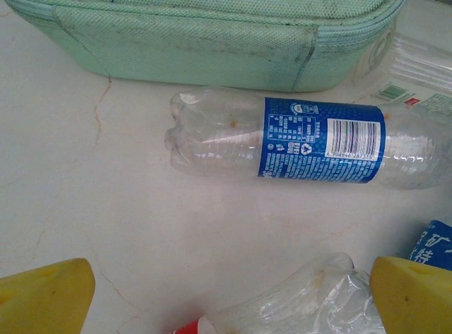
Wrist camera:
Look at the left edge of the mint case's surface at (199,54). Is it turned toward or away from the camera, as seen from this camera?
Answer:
Away
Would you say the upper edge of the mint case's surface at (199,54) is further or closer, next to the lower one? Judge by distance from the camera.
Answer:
Closer
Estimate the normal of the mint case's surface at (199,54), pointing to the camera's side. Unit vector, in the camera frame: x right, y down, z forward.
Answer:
(-0.12, 0.98, -0.13)
